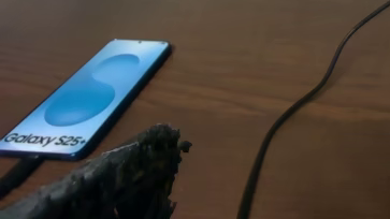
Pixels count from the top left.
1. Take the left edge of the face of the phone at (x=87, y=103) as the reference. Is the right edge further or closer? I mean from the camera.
closer
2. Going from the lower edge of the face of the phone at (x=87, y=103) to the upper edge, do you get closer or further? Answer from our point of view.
further
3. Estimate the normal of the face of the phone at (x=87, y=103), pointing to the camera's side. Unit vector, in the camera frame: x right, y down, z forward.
x=-0.24, y=-0.71, z=-0.66
